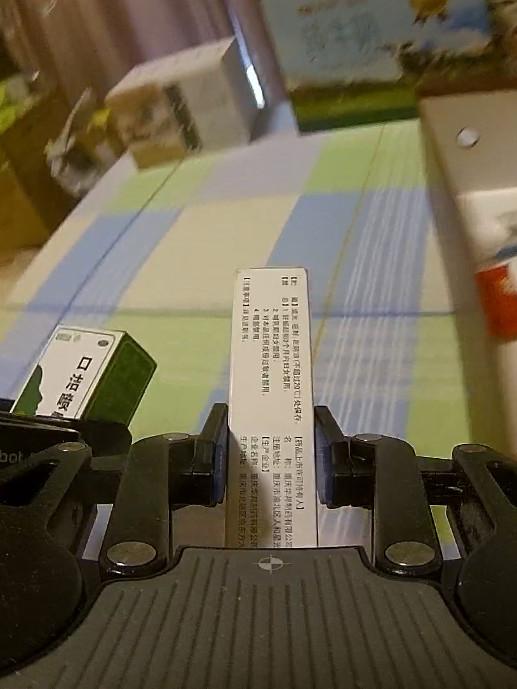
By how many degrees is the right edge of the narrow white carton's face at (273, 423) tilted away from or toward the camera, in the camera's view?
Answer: toward by 3°
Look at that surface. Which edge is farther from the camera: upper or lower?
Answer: upper
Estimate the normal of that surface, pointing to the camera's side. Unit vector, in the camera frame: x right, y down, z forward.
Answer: x=-0.08, y=-0.48, z=-0.88
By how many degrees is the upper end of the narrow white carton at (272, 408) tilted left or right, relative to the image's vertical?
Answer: 0°
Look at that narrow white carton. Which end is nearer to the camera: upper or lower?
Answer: lower
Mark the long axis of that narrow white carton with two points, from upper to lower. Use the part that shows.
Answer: (271, 268) and (273, 547)
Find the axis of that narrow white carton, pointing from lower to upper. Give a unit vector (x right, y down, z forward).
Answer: x=0.01, y=-0.88, z=0.48
